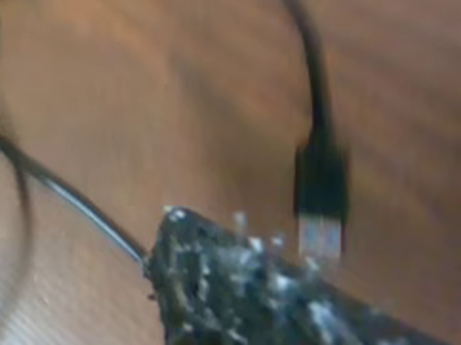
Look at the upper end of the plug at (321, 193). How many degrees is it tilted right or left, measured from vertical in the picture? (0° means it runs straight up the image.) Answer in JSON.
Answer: {"direction": "right", "degrees": 1}
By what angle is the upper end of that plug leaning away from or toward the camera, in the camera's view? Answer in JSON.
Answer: {"direction": "away", "degrees": 11}
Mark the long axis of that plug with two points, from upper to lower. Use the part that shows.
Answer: (321, 129) and (320, 259)
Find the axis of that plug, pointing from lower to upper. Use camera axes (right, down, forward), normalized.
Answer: [0.09, -0.97, 0.21]
